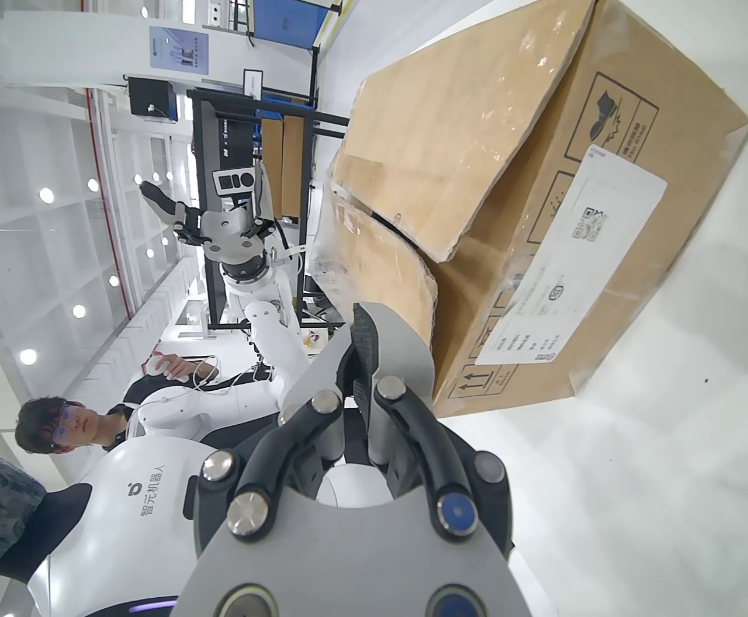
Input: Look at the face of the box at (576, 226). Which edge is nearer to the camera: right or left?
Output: left
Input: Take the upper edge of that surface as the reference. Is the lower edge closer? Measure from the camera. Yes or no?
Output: no
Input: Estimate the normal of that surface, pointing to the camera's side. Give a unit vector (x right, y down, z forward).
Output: [0.27, 0.57, -0.78]
